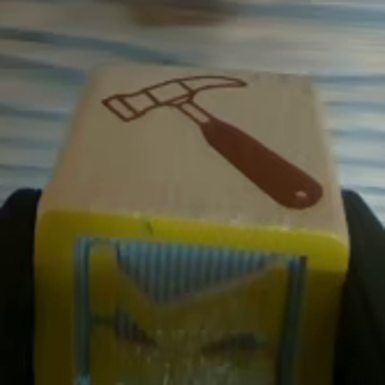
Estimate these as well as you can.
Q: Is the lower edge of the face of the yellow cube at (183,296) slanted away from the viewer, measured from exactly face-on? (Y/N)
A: Y
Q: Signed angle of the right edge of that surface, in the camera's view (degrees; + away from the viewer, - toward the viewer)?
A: 0
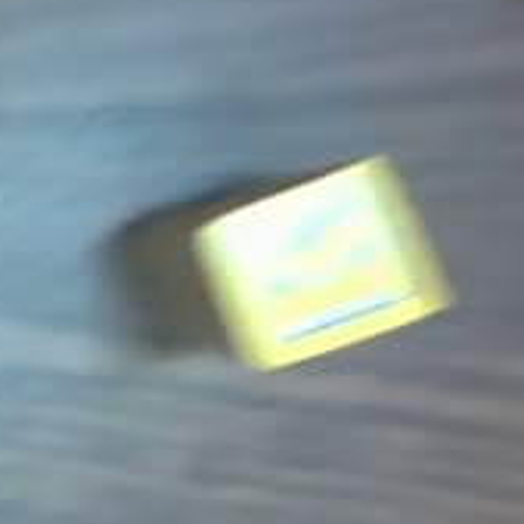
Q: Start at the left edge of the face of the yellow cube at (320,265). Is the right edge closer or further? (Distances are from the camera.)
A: further
